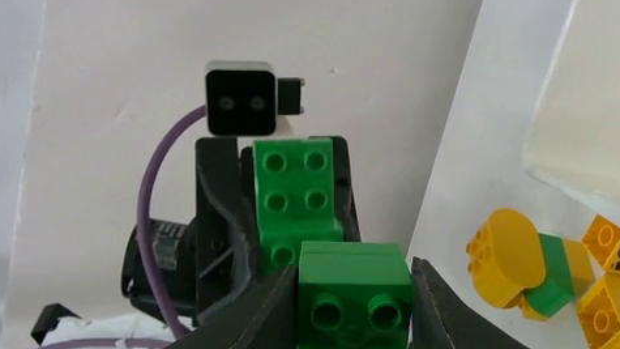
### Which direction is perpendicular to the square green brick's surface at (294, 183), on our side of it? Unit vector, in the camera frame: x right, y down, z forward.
(0.08, 0.08, -0.99)

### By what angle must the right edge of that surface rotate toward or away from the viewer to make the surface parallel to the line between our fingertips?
Turn it toward the viewer by 12°

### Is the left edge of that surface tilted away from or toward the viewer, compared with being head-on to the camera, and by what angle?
Toward by 3°

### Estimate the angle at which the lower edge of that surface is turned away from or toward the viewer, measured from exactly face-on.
Away by 5°

